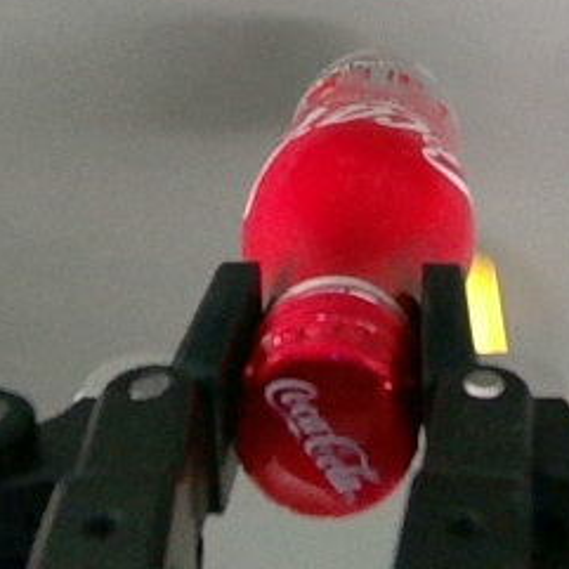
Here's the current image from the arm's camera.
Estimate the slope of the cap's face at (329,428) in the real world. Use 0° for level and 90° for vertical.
9°
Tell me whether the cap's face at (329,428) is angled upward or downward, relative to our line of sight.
Down
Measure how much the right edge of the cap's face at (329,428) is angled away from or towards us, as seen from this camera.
Towards by 5°
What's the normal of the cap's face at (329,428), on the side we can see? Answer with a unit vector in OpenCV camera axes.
[-0.12, 0.38, -0.92]
